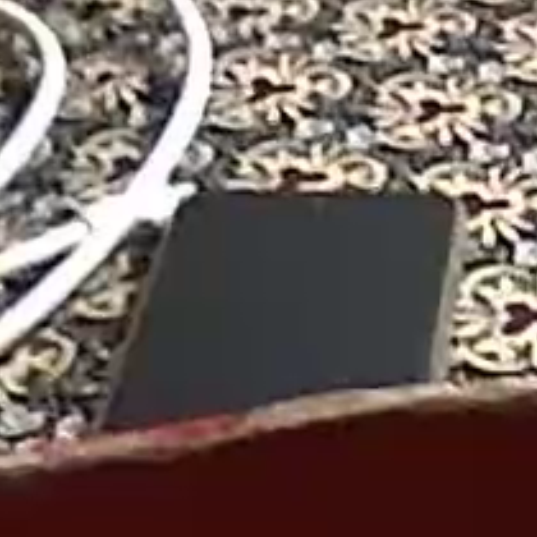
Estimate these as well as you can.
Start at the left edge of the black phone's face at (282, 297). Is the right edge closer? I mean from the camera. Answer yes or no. yes
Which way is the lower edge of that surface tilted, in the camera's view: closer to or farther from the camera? closer
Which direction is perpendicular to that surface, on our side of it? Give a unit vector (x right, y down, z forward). x=-0.12, y=-0.82, z=-0.56
